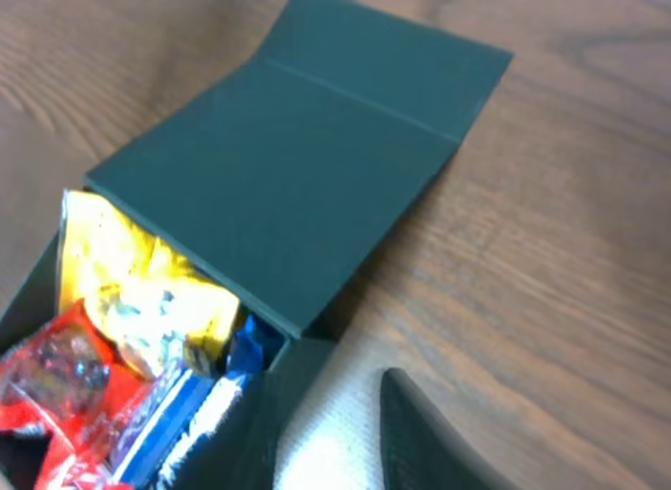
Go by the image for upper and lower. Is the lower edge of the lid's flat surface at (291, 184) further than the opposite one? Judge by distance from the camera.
No
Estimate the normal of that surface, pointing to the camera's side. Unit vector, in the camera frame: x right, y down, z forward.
[-0.03, -0.57, -0.82]
